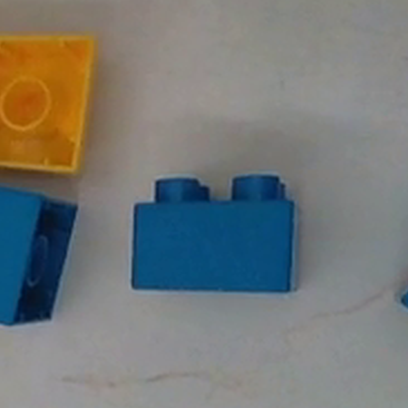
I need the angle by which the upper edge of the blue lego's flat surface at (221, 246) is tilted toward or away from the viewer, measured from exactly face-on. 2° away.
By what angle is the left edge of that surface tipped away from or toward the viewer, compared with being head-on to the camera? 7° away.
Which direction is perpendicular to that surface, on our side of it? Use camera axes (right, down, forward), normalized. (-0.14, -0.08, -0.99)
